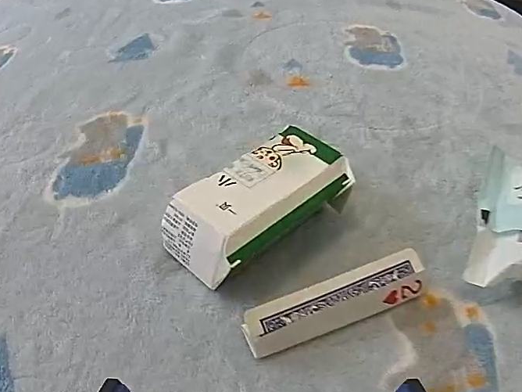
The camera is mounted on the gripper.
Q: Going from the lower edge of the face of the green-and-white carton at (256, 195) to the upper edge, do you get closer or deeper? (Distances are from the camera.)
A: Deeper
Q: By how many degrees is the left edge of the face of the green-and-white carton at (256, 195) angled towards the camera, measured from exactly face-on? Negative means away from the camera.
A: 0
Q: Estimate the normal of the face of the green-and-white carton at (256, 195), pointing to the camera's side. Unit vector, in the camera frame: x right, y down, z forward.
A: x=0.00, y=-0.76, z=-0.65
